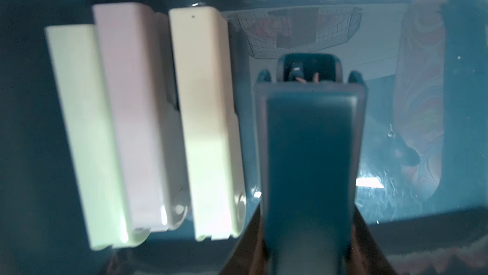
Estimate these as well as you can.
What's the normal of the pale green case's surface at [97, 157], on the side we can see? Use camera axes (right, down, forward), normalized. x=-0.18, y=0.32, z=-0.93
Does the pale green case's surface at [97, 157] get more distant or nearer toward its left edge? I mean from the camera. More distant.
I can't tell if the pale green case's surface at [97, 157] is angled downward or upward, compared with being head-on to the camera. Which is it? Down.
